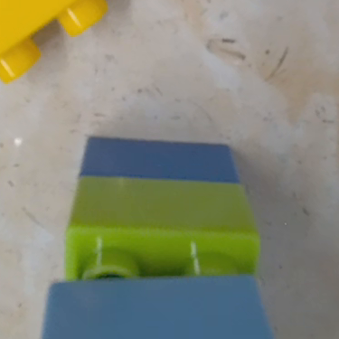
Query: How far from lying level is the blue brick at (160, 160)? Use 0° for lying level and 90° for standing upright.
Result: 1°.
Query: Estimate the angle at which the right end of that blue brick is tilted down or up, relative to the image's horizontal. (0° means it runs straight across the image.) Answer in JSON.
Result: {"direction": "down", "degrees": 2}
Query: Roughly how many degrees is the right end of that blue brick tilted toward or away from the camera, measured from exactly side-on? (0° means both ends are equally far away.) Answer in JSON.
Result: {"direction": "away", "degrees": 3}
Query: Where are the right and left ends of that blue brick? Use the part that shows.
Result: (240, 164) and (80, 157)
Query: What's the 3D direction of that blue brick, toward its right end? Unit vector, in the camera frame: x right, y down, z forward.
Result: x=1.00, y=0.04, z=0.06
